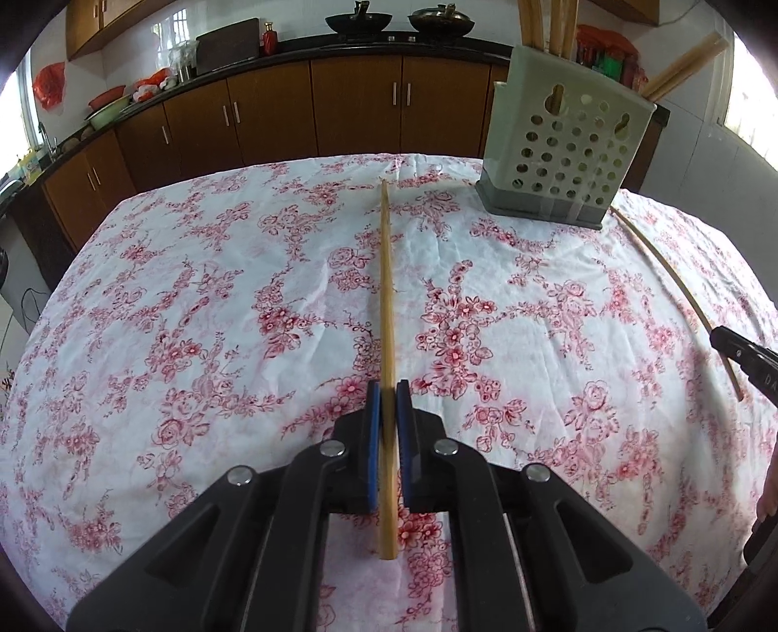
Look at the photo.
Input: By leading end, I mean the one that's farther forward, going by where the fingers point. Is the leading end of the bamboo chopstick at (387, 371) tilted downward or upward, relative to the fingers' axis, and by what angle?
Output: 35 degrees up
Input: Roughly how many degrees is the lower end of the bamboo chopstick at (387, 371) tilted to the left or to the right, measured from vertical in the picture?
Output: 1 degree right
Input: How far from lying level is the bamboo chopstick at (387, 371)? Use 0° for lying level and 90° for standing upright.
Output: 2 degrees
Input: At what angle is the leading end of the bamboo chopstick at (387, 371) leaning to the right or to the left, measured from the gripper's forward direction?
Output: 0 degrees
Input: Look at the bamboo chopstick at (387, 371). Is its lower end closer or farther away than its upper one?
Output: closer
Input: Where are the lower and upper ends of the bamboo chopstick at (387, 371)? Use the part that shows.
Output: (390, 559) and (385, 180)
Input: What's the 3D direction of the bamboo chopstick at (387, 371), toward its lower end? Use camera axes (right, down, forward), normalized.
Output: (0.01, 0.77, -0.64)
